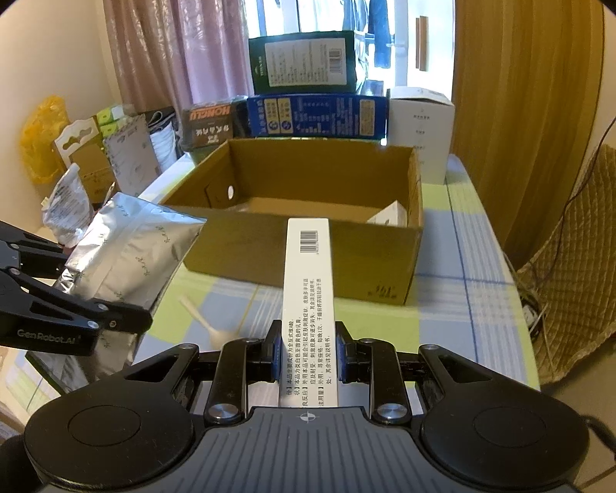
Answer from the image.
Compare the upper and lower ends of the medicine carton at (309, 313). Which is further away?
upper
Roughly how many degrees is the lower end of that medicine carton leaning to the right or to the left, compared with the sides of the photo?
right by 1°
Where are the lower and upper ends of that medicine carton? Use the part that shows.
(309, 407) and (308, 218)
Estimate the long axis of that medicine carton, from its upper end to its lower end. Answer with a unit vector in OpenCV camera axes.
(0.01, 0.74, -0.67)
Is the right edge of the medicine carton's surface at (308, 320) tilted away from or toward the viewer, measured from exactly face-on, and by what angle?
toward by 1°
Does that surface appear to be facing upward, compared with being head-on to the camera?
yes
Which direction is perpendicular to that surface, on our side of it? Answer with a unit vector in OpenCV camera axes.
(-0.02, -0.67, -0.75)
